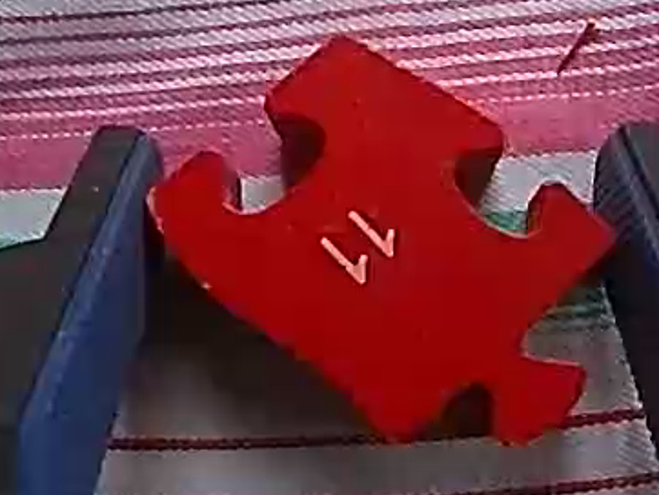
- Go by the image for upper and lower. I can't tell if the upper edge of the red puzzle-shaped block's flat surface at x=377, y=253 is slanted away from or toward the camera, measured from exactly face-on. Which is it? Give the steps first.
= Normal (right, down, forward): (-0.09, -0.17, -0.98)
Result: away
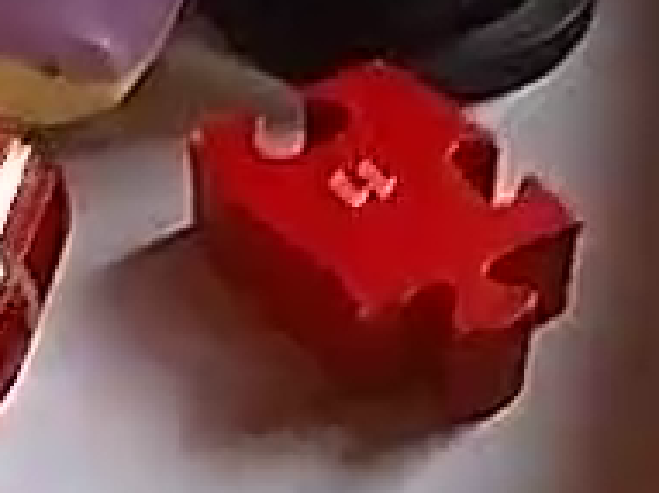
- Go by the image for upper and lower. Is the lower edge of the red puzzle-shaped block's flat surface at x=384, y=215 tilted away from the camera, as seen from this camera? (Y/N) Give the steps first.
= Normal (right, down, forward): (0.01, -0.70, -0.72)
Result: N
